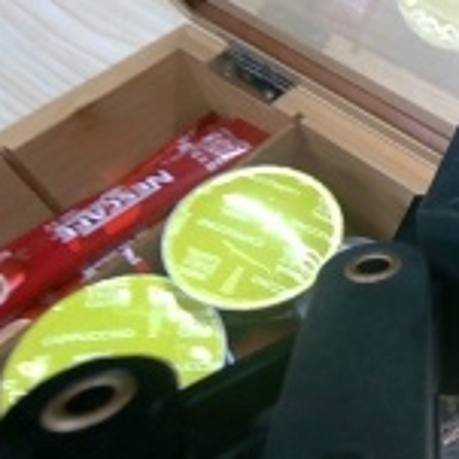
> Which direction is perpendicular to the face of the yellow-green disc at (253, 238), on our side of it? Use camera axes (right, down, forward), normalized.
[-0.15, -0.51, -0.85]
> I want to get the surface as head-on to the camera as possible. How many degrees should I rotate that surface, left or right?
turn it 8° right
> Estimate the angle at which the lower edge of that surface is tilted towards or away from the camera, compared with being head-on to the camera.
30° towards the camera
